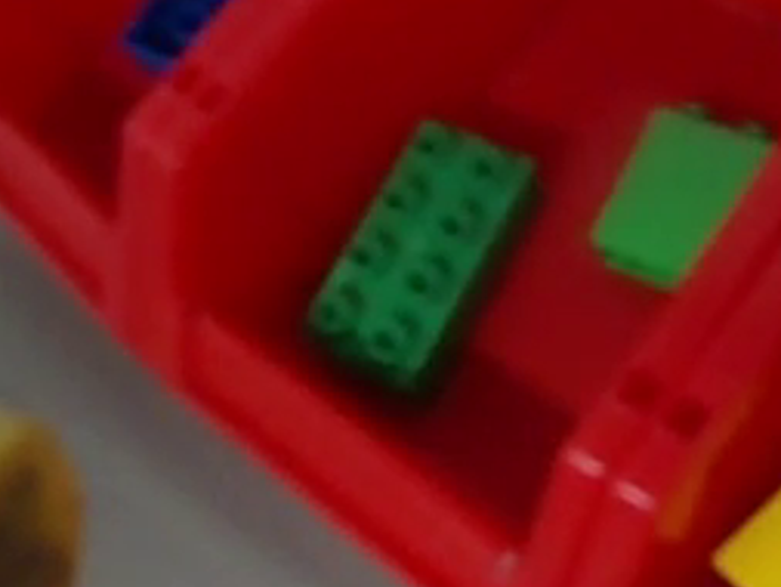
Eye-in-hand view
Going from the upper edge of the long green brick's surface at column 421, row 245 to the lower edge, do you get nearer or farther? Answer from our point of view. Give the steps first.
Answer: Normal (right, down, forward): [-0.25, -0.29, -0.92]
Result: nearer
